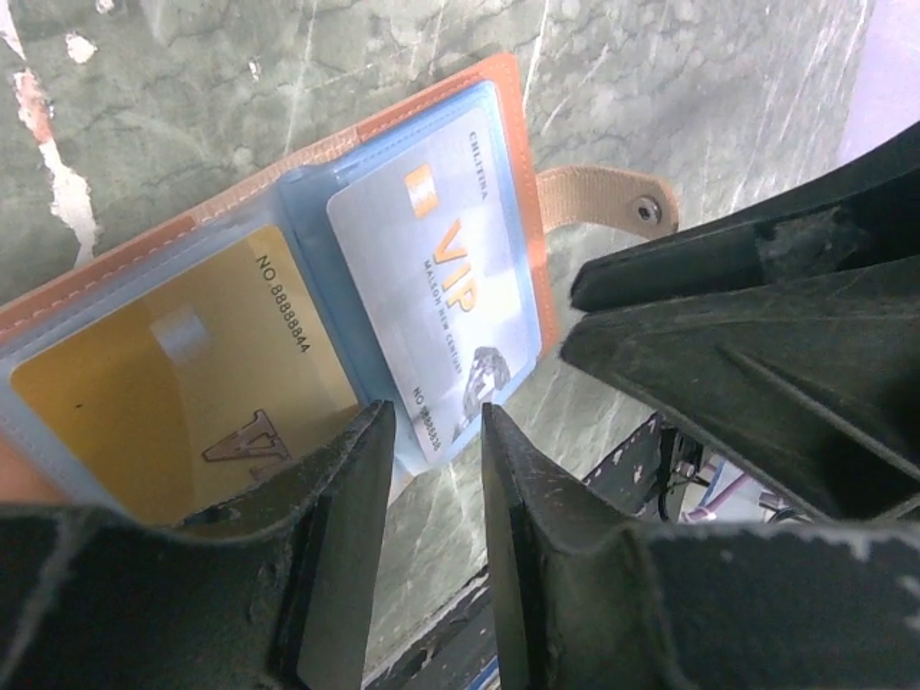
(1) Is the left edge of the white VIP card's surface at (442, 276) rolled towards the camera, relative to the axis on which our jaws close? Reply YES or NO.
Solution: YES
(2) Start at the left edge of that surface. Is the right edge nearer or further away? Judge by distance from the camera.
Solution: further away
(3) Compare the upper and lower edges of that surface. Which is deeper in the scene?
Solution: the lower edge
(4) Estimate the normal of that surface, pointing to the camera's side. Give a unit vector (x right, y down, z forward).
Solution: (0.73, 0.26, -0.63)
